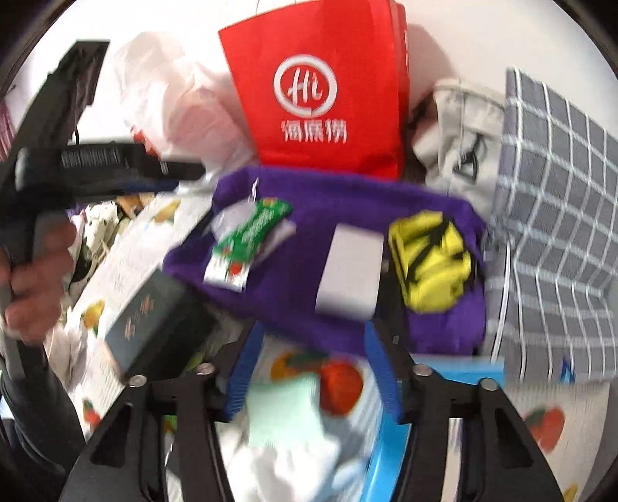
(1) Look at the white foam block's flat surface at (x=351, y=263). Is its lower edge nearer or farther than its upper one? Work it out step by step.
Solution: Normal (right, down, forward): [-0.12, -0.60, -0.79]
Result: Nearer
